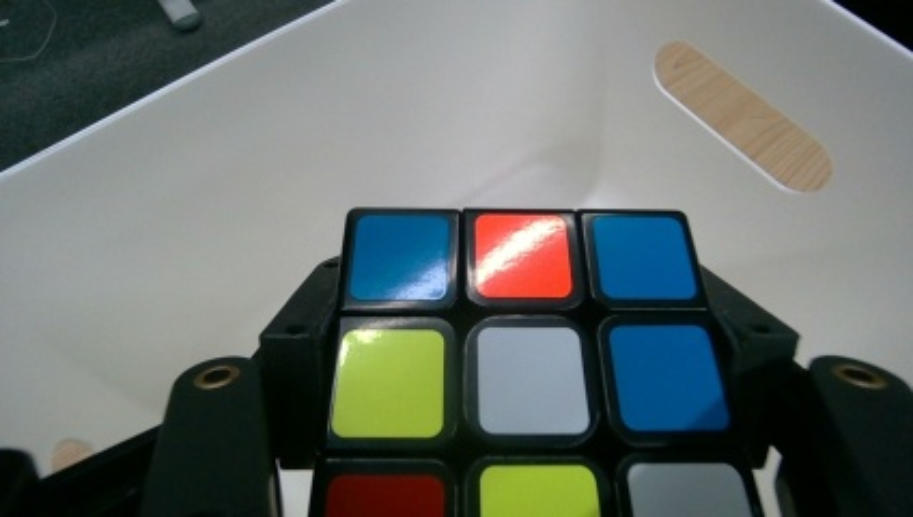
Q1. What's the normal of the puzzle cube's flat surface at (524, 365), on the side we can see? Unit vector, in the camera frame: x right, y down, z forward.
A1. (0.00, -0.47, -0.88)

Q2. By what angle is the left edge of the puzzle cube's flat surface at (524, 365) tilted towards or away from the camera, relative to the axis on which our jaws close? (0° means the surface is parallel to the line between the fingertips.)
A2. 0°.

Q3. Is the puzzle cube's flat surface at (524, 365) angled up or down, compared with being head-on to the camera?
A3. Up.

